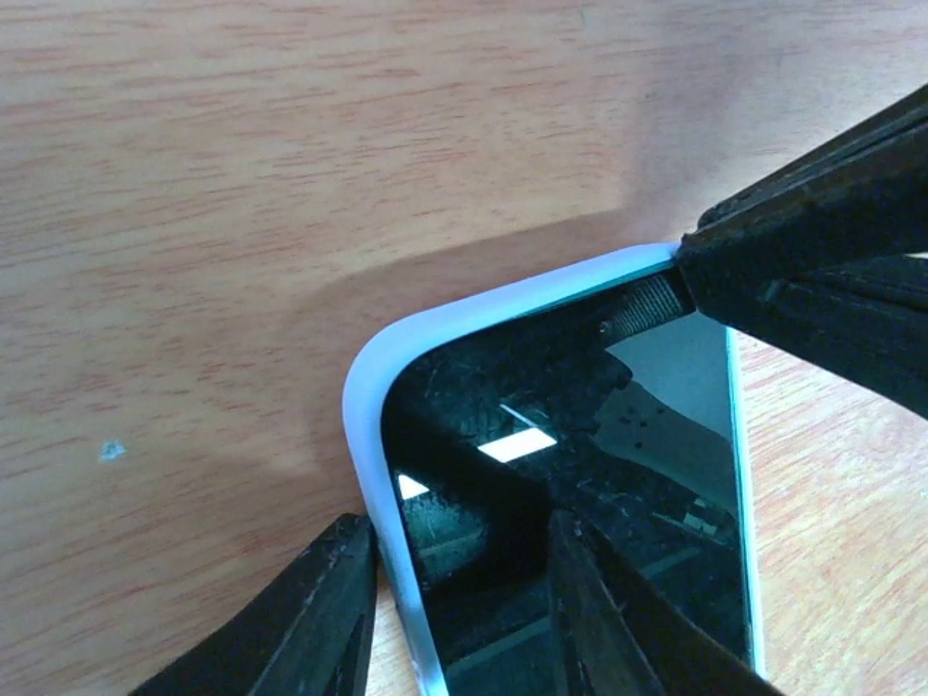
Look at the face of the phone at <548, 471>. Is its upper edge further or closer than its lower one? Closer
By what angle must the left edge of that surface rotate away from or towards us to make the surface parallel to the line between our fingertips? Turn it 24° away from us
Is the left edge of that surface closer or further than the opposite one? Closer
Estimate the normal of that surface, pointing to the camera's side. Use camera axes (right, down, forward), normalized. (0.40, 0.16, -0.90)
